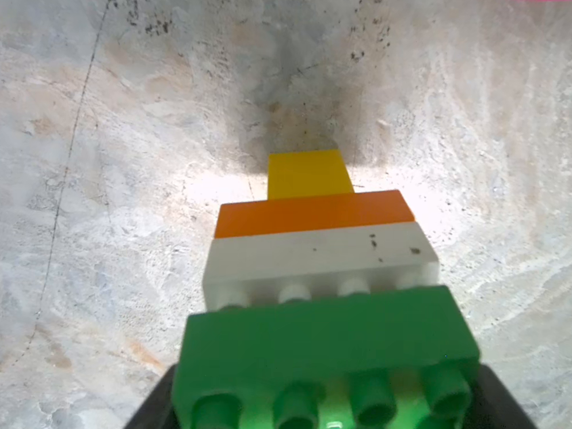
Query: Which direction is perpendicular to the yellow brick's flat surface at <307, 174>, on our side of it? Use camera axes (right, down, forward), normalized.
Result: [-0.10, -0.82, -0.57]
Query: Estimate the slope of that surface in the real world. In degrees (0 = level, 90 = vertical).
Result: 87 deg
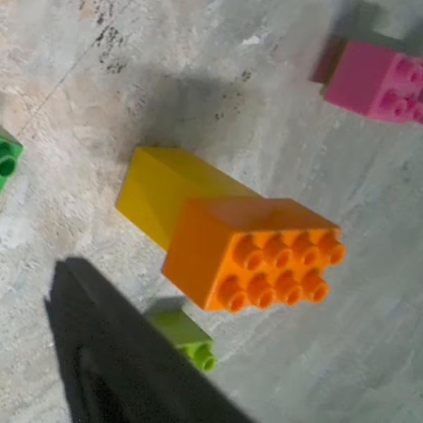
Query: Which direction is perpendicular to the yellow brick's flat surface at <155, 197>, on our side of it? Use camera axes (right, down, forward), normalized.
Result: [-0.49, 0.12, -0.86]
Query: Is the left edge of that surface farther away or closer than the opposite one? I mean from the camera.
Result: Farther away
